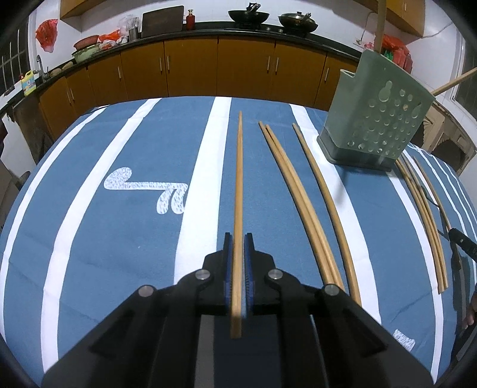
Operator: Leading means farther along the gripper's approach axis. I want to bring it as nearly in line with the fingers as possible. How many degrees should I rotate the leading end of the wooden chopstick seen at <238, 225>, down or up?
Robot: turn it 36 degrees down
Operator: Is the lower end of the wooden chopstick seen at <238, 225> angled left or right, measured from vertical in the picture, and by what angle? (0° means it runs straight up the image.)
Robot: 1 degree left
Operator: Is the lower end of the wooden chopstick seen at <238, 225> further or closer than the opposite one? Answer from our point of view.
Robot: closer
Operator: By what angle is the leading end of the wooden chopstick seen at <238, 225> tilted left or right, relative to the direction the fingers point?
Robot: 2 degrees right
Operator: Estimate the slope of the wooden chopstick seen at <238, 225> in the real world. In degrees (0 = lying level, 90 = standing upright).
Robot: 1 degree
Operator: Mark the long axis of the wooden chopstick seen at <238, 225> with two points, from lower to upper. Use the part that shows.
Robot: <235, 338> and <240, 111>
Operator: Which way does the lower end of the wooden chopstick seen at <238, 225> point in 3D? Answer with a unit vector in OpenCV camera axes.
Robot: x=-0.02, y=0.77, z=-0.63
